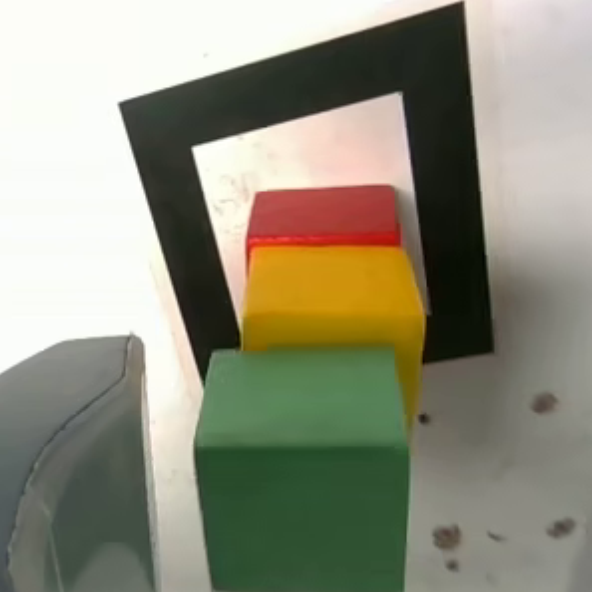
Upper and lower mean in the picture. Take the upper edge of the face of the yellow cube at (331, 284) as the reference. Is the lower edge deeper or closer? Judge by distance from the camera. closer
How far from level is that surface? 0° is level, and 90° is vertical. 87 degrees
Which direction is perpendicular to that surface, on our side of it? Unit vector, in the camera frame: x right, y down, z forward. (-0.01, -0.89, -0.46)
